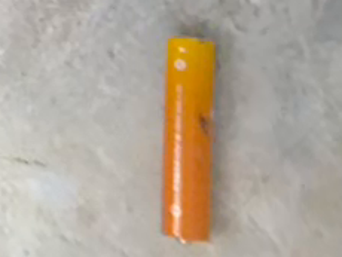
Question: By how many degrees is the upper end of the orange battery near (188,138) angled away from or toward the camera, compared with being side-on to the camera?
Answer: 2 deg toward

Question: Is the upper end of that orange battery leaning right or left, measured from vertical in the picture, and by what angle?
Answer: 1 deg right

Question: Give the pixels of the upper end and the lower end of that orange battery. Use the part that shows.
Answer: (191,38) and (186,242)

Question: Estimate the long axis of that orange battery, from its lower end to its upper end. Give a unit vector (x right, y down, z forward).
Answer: [0.07, -1.00, -0.02]

